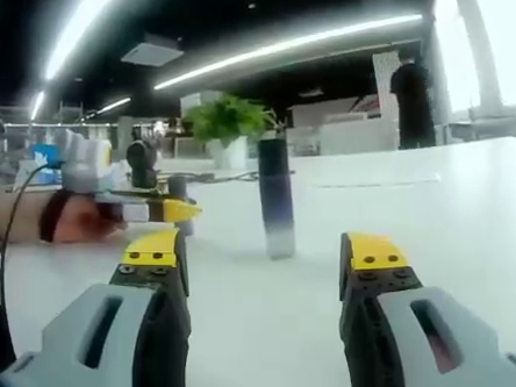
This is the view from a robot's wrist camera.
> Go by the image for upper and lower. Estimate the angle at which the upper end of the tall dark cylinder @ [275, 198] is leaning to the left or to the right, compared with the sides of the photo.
To the left by 5 deg
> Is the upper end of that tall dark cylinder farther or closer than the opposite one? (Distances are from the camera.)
Closer
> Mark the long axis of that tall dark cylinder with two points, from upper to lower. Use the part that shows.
[270, 139] and [281, 258]
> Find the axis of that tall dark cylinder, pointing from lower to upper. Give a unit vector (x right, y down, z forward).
x=-0.09, y=-0.97, z=-0.21
